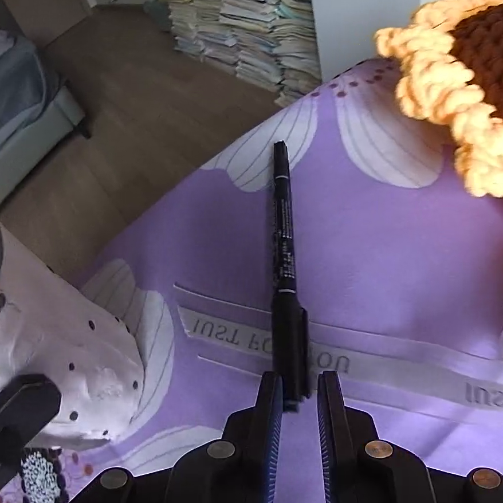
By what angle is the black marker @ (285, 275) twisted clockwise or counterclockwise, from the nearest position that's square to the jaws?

CCW by 5 deg

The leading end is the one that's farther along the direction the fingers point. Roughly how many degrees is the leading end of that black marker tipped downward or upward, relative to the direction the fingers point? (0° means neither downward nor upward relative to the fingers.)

Up by 51 deg

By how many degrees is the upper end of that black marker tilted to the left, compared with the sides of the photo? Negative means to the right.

3

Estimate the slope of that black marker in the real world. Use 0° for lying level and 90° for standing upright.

0 deg

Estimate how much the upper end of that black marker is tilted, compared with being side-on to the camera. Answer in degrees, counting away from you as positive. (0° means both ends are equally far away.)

31

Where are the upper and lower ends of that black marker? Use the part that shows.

(279, 141) and (293, 409)

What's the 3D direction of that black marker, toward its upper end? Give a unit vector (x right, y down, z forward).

x=0.00, y=-0.86, z=0.51

